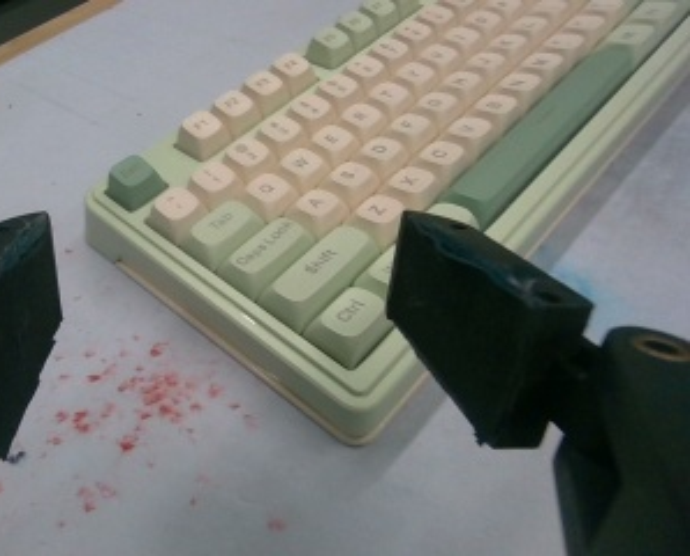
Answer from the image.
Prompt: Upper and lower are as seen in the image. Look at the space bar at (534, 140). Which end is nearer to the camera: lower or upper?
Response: lower

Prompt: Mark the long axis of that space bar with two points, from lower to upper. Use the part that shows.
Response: (461, 215) and (625, 48)

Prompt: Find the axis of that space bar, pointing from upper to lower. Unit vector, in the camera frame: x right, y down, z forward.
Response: [-0.60, 0.60, -0.53]

